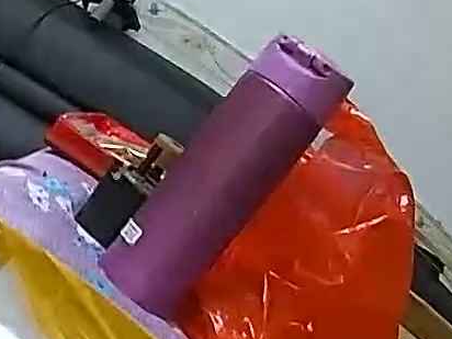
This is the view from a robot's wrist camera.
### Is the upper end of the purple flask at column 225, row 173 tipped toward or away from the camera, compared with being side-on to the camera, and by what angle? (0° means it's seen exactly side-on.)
Away by 2°

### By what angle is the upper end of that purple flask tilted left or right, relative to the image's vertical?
Right by 37°

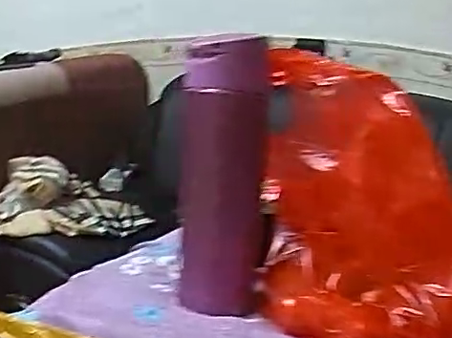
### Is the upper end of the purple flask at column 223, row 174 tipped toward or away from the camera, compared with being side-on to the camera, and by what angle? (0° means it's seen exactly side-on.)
Toward by 7°

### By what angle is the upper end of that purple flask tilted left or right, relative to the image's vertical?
Right by 3°

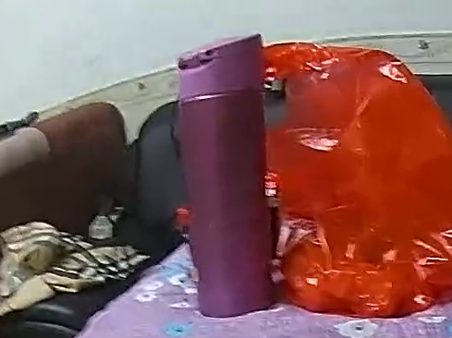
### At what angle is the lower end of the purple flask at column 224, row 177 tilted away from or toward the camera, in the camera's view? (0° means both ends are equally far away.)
Away by 5°

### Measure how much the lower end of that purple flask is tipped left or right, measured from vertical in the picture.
Right by 7°

